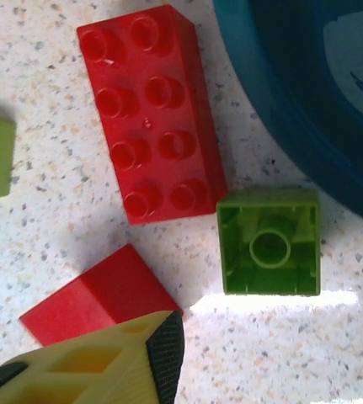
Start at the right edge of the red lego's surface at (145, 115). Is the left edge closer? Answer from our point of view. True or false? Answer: false
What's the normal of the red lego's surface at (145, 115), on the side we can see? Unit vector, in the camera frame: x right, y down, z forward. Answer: [-0.41, 0.22, -0.88]
